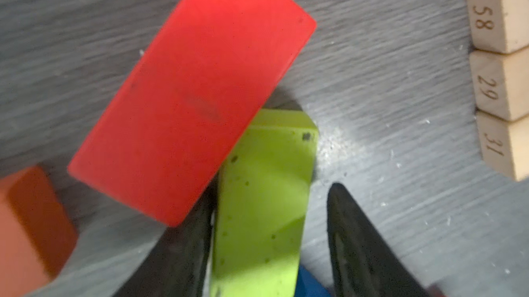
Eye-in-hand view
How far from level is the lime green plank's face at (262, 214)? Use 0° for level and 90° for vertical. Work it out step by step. Normal (right, down, forward): (0.11, 0.44, -0.89)
Up: (0.18, 0.46, -0.87)
Result: 4°
